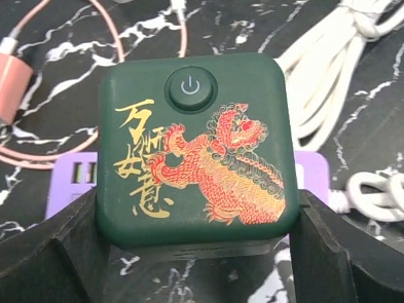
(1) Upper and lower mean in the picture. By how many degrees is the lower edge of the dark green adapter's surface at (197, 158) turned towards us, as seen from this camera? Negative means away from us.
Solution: 17
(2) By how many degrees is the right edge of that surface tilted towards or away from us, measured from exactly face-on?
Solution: 4 degrees towards us
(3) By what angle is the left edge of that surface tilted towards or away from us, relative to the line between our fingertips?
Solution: 1 degree away from us
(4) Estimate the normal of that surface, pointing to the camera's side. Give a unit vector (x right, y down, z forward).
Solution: x=-0.06, y=-0.30, z=-0.95
